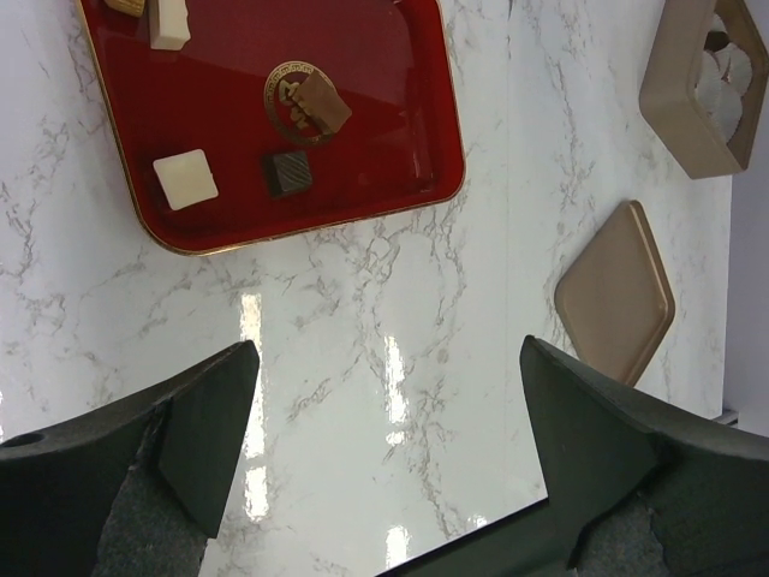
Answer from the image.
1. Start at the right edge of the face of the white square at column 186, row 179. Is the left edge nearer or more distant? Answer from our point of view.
nearer
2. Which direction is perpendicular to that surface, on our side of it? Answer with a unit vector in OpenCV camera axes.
x=0.57, y=0.06, z=-0.82
